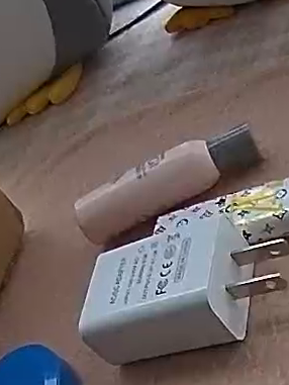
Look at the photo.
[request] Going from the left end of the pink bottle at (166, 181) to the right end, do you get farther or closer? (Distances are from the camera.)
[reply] Closer.
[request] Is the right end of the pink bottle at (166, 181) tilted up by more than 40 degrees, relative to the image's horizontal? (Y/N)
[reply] N
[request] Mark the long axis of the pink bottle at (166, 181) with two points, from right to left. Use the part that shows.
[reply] (254, 138) and (80, 229)
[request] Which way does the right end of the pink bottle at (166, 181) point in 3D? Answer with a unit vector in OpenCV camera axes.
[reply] (0.87, -0.45, -0.19)
